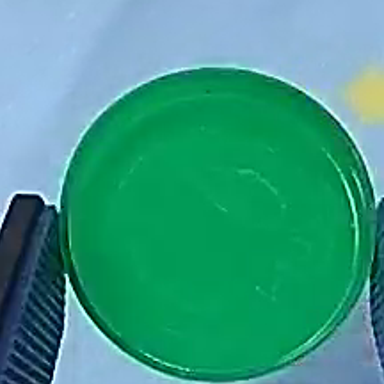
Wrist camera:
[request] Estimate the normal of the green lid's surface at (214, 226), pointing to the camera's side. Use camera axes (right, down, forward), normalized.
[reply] [0.03, -0.13, -0.99]
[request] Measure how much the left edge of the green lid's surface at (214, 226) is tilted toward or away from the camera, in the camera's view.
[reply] Toward the camera by 3°
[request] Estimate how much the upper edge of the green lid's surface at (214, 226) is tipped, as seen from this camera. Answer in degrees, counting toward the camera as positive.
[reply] -6
